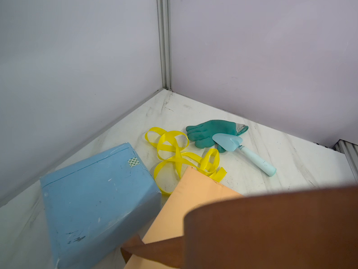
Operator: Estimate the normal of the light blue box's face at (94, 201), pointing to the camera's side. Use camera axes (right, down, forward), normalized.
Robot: [0.02, -0.72, -0.69]
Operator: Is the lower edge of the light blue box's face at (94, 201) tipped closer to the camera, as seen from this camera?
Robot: Yes
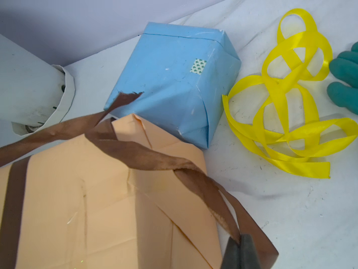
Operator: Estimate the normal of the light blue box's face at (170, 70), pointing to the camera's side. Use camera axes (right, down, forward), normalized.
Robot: [-0.54, -0.33, -0.77]
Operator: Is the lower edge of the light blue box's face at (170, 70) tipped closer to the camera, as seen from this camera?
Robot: Yes
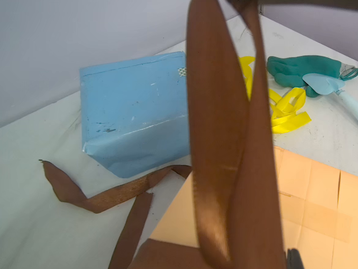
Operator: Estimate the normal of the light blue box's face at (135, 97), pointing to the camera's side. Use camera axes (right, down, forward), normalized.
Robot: [-0.25, -0.62, -0.74]
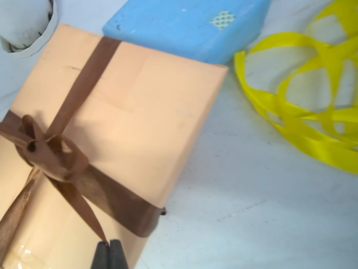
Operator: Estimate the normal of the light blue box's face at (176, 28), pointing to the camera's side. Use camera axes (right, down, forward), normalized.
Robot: [0.00, -0.31, -0.95]
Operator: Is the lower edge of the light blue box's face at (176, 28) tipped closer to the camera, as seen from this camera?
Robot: Yes
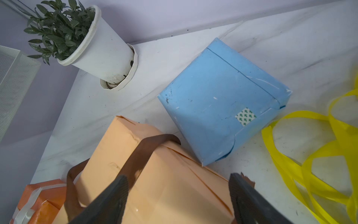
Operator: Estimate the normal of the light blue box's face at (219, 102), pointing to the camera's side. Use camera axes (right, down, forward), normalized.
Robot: [-0.43, -0.29, -0.86]
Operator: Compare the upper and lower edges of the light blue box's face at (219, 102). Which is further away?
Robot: Upper
